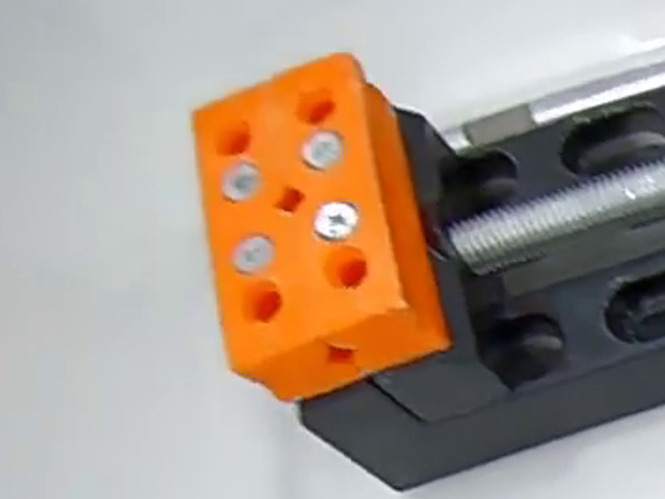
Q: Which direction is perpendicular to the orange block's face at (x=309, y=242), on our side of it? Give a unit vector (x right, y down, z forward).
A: [-0.56, -0.46, -0.69]
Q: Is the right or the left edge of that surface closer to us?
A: right
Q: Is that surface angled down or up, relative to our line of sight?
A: up
